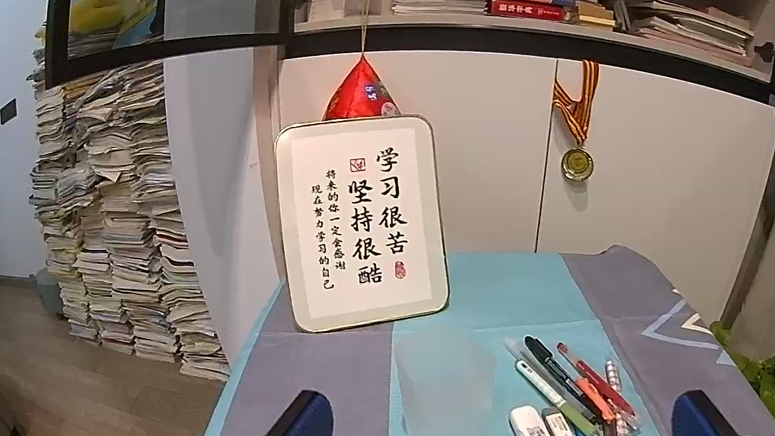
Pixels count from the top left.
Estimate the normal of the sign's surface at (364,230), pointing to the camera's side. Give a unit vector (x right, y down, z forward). [0.12, -0.06, -0.99]
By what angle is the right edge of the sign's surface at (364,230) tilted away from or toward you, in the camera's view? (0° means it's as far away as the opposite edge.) away by 4°
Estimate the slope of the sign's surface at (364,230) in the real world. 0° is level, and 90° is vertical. 65°
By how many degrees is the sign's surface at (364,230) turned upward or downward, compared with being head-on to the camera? up by 2°
